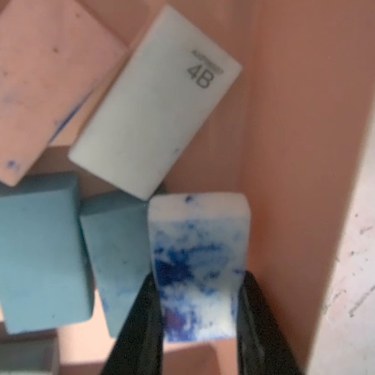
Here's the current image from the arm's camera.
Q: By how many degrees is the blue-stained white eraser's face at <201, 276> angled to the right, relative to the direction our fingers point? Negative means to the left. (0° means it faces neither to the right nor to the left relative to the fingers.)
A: 3
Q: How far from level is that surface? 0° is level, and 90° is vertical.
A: 8 deg
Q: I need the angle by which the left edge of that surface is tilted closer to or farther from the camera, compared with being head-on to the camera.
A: closer by 6 deg
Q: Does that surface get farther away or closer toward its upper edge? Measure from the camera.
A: closer
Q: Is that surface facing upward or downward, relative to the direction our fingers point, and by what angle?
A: up by 10 deg
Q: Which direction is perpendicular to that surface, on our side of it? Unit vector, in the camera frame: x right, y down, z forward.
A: (0.03, 0.51, -0.86)
